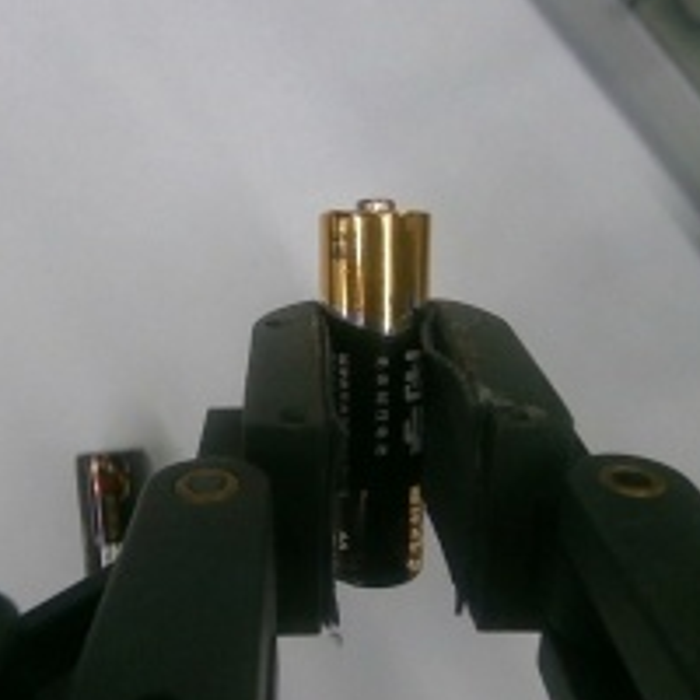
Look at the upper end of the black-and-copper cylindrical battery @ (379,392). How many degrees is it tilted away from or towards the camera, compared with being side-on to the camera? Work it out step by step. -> Ends: upper (374,200); lower (383,586)
Axis, lower to upper (right, down, forward): x=-0.03, y=-1.00, z=-0.04
Result: 6° towards the camera
